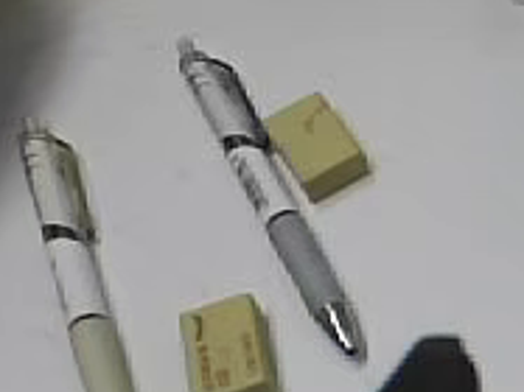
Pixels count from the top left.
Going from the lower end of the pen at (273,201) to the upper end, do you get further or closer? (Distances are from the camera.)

Further

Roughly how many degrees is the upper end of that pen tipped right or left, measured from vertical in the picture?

Left by 27°

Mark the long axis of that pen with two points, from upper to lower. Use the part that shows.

(190,37) and (354,361)

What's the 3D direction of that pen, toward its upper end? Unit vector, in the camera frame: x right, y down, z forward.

(-0.32, -0.66, 0.68)

